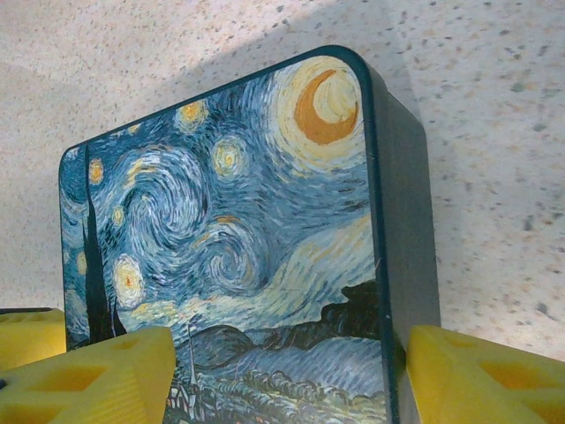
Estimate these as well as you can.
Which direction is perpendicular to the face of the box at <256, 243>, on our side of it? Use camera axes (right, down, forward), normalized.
(-0.56, 0.01, -0.83)

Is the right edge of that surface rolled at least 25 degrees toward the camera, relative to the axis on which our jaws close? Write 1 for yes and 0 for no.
1

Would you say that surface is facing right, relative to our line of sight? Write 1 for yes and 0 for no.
0

